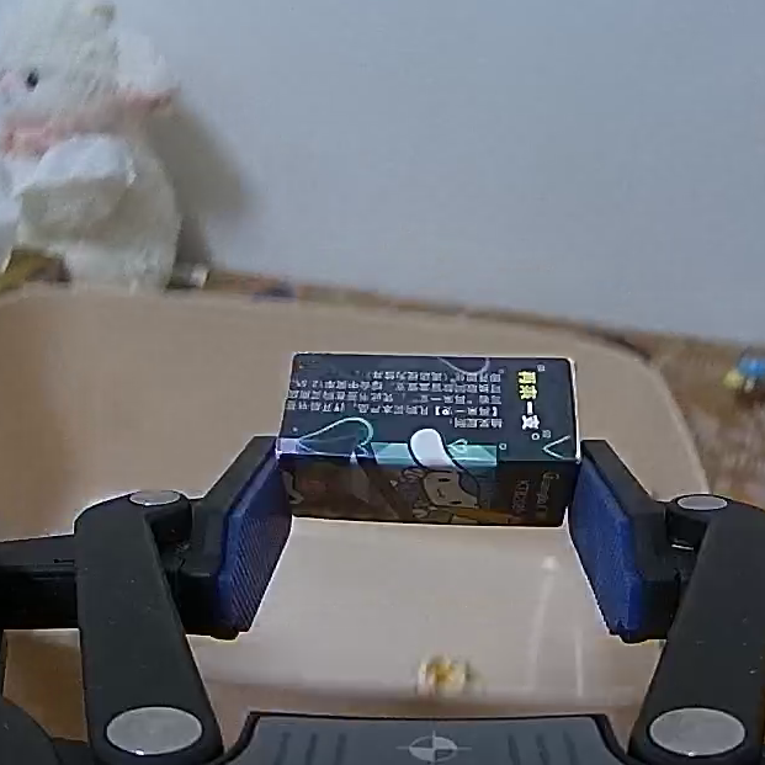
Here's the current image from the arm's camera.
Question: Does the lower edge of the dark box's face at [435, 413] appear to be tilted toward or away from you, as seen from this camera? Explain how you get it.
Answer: Normal (right, down, forward): [-0.01, -0.64, -0.77]
Result: Toward

